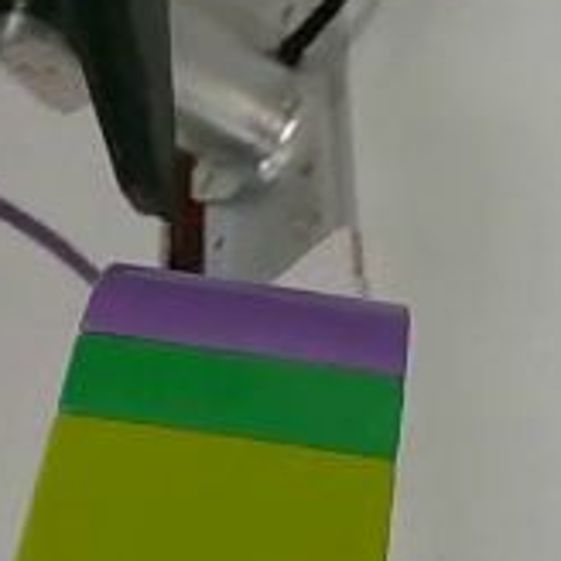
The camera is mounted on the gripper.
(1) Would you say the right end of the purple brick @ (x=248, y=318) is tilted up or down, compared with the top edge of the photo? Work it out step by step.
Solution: Ends: right (x=409, y=341); left (x=86, y=296)
Result: down
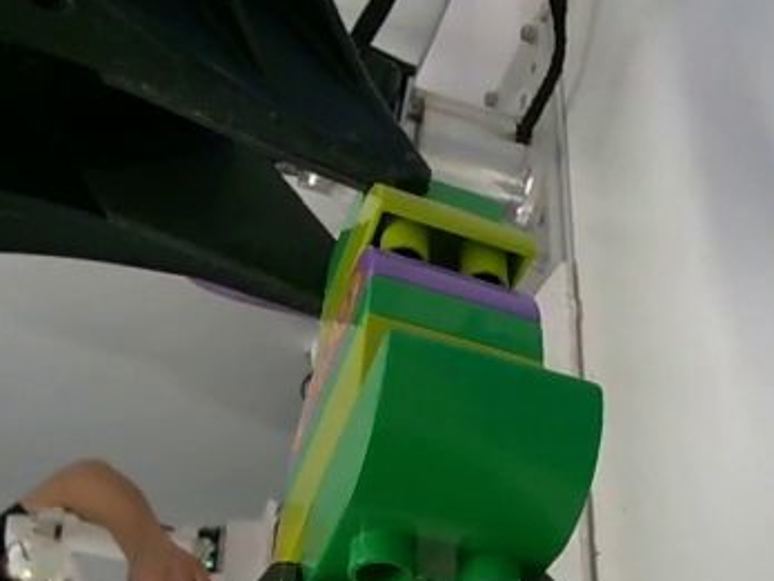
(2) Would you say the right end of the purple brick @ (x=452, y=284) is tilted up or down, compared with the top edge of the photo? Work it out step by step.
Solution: Ends: right (x=543, y=312); left (x=360, y=256)
Result: down
